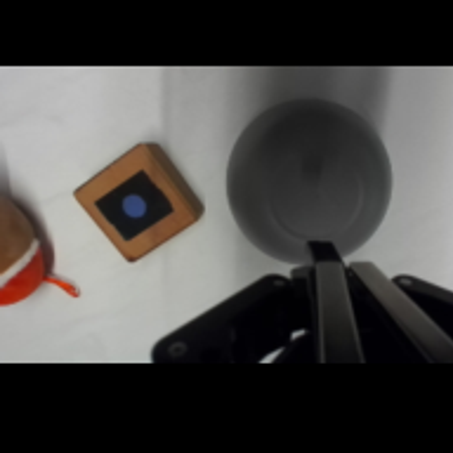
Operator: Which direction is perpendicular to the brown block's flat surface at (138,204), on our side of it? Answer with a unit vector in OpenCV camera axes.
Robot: [-0.13, 0.27, -0.96]
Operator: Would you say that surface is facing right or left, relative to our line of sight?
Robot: left
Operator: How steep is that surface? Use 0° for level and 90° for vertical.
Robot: 0°
